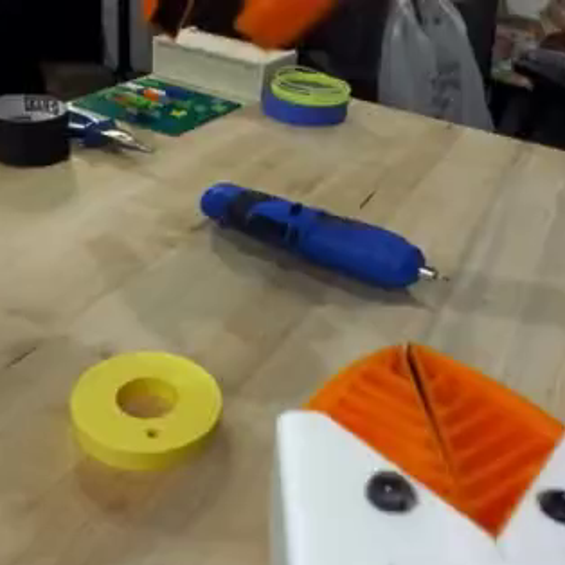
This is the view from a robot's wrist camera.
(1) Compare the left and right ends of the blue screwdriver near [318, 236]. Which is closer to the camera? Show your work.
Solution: Ends: right [436, 278]; left [203, 195]
Axis, left to right (right, down, forward): (0.85, 0.34, -0.39)
Result: right
